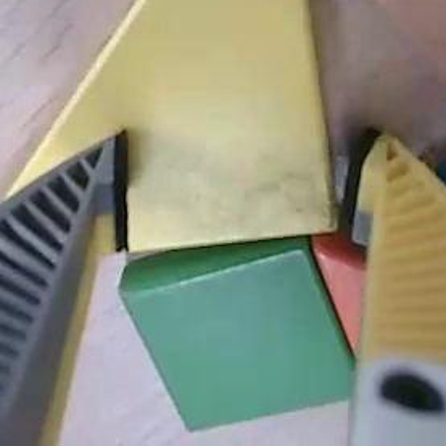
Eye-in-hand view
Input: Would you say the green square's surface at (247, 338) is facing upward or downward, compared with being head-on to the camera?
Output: down
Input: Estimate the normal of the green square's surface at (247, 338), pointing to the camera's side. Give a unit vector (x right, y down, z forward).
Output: (0.00, 0.57, -0.82)
